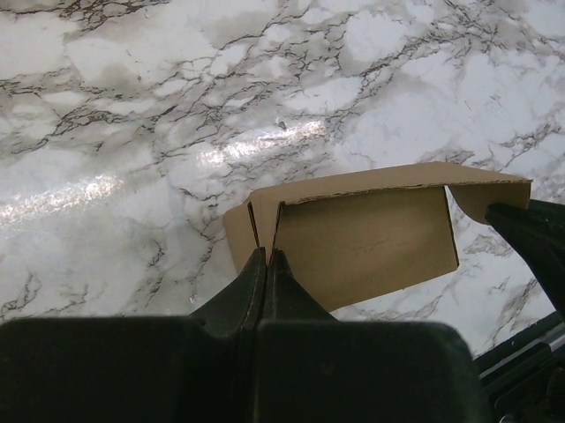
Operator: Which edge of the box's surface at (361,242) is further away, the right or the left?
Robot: Right.
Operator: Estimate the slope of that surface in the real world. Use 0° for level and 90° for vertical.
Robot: 5°.
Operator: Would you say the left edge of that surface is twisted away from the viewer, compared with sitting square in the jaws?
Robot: No.
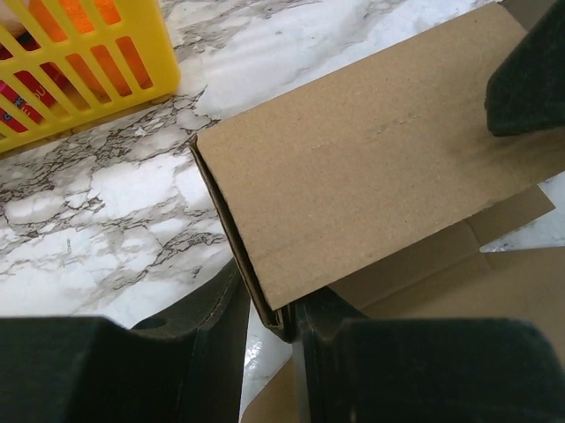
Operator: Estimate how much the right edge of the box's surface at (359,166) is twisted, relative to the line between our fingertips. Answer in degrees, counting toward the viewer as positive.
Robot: 6
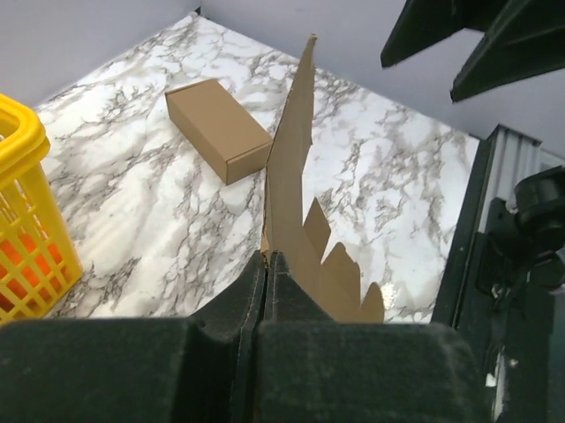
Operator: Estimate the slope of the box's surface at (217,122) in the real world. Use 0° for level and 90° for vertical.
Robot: 0°.
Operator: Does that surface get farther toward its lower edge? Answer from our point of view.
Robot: No.
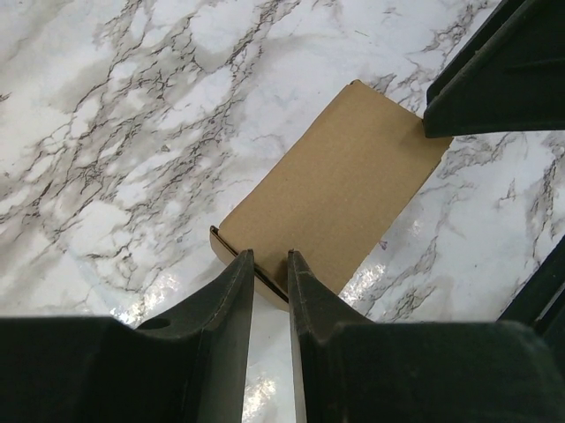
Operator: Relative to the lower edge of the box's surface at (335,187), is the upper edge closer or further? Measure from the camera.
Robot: Further.
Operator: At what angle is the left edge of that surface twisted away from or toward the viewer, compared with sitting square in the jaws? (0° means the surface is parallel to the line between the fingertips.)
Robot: 4° toward.
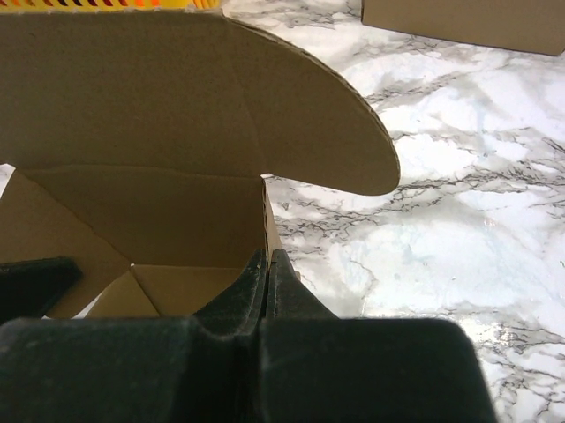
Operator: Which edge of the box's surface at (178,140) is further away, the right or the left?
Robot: Left.
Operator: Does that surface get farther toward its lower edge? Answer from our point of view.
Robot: Yes.
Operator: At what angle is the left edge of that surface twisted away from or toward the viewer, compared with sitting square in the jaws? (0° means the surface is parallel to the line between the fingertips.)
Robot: 5° away.
